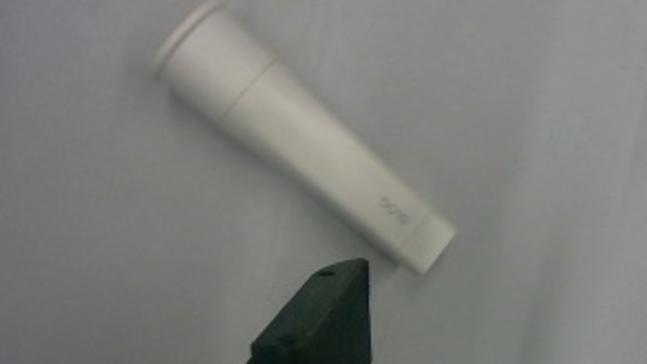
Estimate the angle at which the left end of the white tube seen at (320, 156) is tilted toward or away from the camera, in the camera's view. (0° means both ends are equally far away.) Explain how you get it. Ends: left (173, 32); right (439, 255)
Axis, right to left (right, down, forward): [-0.76, -0.63, -0.14]
Result: Toward the camera by 7°.
